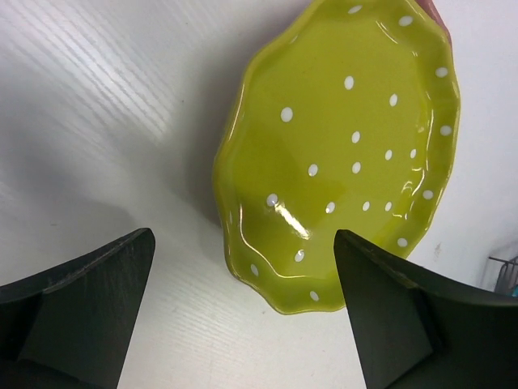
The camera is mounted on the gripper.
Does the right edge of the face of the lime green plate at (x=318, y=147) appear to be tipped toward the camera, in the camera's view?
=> No
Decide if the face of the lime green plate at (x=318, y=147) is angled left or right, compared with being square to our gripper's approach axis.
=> Right
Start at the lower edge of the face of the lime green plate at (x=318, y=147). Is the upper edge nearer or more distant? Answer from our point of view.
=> Nearer
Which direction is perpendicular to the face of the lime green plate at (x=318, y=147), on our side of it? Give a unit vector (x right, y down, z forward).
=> x=0.53, y=0.24, z=-0.81
